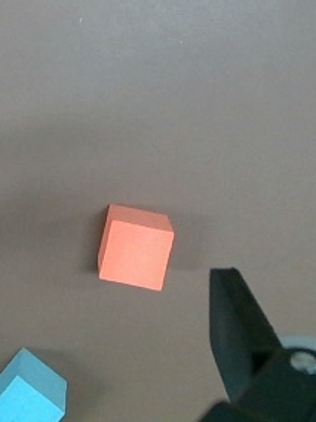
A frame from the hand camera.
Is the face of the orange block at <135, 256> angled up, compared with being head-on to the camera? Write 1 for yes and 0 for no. 0
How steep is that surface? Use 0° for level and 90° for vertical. 2°
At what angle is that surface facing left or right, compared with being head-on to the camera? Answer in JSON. {"direction": "right", "degrees": 3}
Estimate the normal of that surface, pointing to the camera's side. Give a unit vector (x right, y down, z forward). [0.08, 0.25, -0.96]
